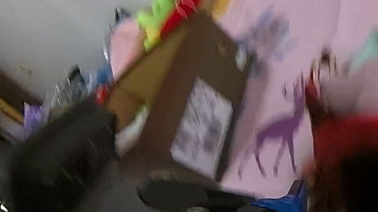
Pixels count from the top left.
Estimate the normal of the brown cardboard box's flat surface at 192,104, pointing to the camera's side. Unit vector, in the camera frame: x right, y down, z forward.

(0.53, -0.25, -0.81)

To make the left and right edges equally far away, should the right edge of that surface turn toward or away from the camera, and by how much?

turn it toward the camera by 34 deg

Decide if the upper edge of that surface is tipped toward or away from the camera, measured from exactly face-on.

away

